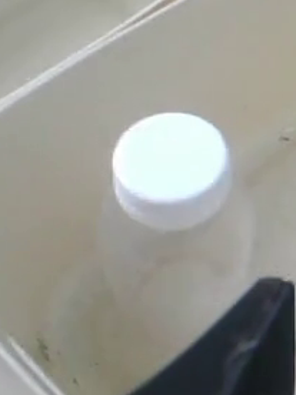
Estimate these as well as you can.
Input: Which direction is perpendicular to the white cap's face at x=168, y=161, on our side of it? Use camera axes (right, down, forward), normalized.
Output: (-0.11, -0.43, -0.90)
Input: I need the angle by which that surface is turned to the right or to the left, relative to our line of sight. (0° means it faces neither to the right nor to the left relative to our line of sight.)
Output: To the left by 6°.
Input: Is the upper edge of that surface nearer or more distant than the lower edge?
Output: More distant.
